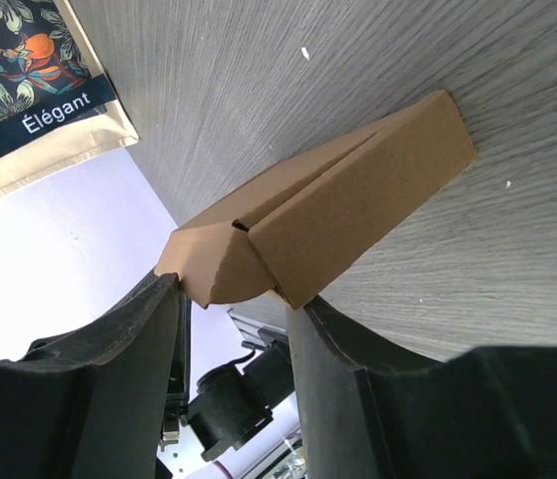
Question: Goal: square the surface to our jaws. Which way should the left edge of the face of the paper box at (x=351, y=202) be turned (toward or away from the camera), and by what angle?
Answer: turn it away from the camera by 13°

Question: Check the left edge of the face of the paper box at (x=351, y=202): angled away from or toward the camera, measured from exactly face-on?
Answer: toward

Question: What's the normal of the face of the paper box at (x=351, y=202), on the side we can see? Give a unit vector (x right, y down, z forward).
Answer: x=0.32, y=0.05, z=-0.94

